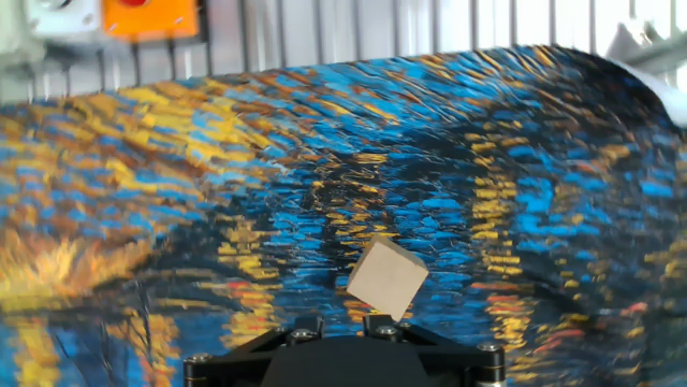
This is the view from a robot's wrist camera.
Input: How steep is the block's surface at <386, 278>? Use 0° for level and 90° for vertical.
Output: 2 degrees
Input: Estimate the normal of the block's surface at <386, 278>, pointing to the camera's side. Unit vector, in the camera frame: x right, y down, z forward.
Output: x=-0.10, y=0.03, z=-0.99
